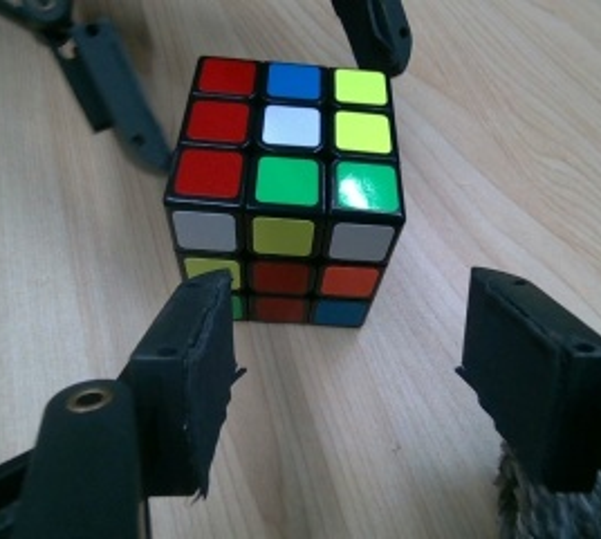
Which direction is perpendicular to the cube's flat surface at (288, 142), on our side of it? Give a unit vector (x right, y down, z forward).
x=0.06, y=-0.50, z=-0.86

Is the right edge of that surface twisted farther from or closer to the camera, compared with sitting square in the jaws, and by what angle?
Farther from the camera by 4°.

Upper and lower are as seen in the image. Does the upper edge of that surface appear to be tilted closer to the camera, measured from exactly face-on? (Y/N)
N

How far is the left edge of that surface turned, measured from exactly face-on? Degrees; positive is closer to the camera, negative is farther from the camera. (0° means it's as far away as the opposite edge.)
3

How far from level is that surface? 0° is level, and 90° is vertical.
2°.

